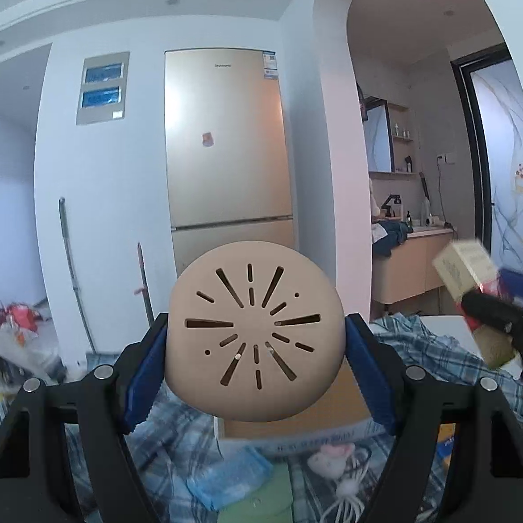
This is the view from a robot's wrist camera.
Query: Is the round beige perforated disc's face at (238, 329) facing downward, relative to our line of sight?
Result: no
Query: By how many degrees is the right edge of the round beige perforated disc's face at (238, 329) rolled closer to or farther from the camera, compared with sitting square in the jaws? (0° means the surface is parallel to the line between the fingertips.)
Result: farther by 3 degrees
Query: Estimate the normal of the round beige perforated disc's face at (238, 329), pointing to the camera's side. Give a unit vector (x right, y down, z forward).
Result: [0.07, -0.45, -0.89]
